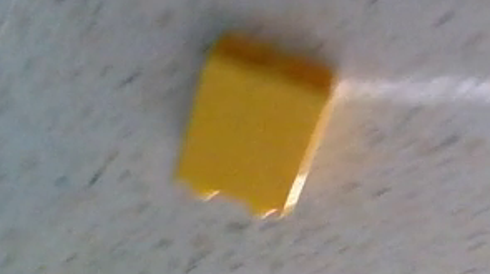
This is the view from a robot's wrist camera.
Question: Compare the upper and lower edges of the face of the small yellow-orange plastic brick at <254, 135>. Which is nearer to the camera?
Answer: the upper edge

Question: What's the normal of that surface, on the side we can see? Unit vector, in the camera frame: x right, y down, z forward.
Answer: [-0.22, 0.49, -0.84]

